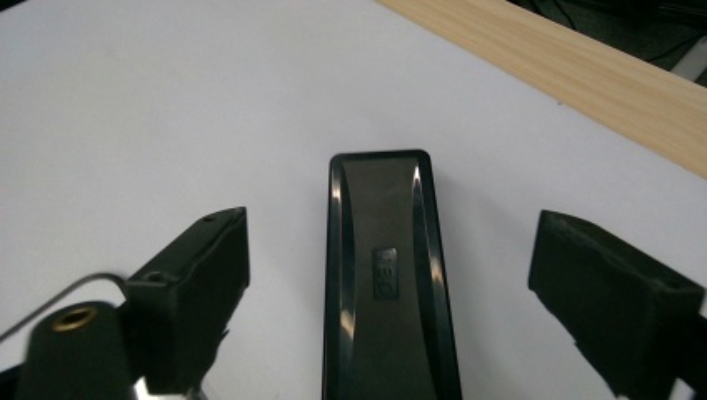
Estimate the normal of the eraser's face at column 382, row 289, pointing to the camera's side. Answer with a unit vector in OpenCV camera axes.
x=-0.08, y=-0.48, z=-0.87
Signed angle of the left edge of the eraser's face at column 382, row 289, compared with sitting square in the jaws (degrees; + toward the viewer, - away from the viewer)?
-5
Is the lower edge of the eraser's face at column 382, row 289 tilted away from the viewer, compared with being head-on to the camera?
Nope.
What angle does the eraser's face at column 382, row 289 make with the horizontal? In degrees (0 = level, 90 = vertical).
1°.
